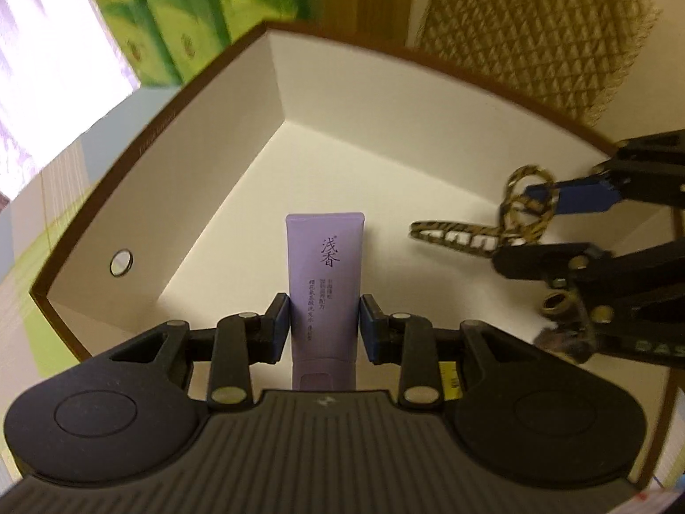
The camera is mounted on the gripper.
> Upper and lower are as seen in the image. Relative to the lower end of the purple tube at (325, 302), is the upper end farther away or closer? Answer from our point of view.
Closer.
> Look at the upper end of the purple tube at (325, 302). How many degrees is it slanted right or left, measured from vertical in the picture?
Right by 1°.
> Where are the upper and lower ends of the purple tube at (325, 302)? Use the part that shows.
(326, 213) and (323, 391)
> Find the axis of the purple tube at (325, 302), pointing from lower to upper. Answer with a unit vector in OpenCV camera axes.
[0.02, -0.98, -0.20]
